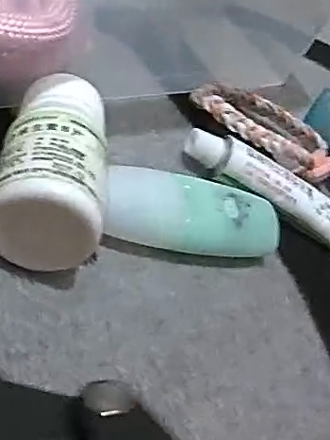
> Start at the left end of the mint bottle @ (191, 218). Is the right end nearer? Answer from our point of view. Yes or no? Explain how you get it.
Ends: right (280, 238); left (100, 197)
Axis, left to right (right, down, forward): x=0.80, y=0.18, z=0.56
Result: No
